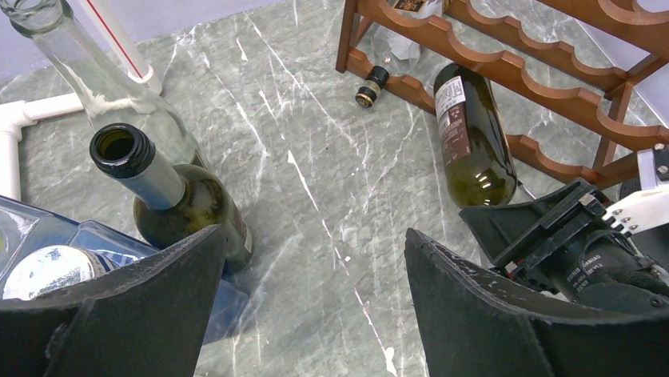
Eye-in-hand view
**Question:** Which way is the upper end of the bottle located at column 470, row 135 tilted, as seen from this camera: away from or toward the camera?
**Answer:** away from the camera

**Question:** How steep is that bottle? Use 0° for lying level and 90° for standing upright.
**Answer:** 10°

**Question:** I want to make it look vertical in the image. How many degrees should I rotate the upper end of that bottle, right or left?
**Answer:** turn it right by 13°

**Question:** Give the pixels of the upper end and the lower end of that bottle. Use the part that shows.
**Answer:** column 453, row 63 and column 486, row 206

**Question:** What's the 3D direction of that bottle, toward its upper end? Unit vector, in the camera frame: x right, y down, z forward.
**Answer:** x=0.02, y=-0.86, z=0.51

